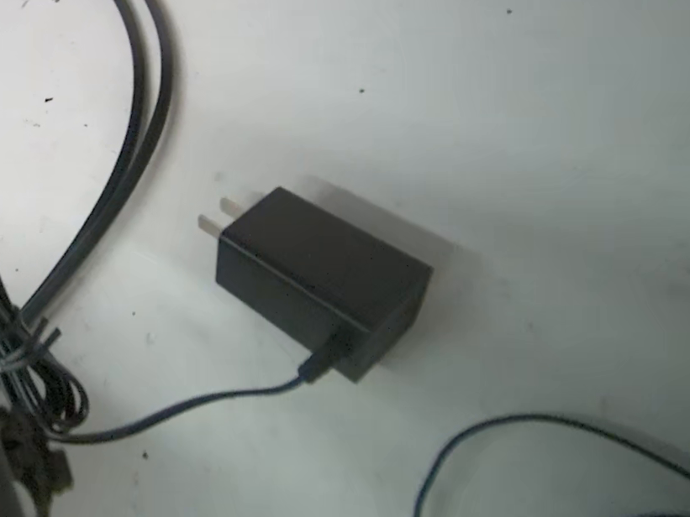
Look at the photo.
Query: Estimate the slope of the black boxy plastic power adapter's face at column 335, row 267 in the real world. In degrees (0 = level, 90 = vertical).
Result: 22°
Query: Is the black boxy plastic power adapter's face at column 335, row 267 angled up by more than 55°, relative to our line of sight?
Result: no
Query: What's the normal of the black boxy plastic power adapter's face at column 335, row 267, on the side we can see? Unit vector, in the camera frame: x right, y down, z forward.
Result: (0.11, -0.62, -0.77)
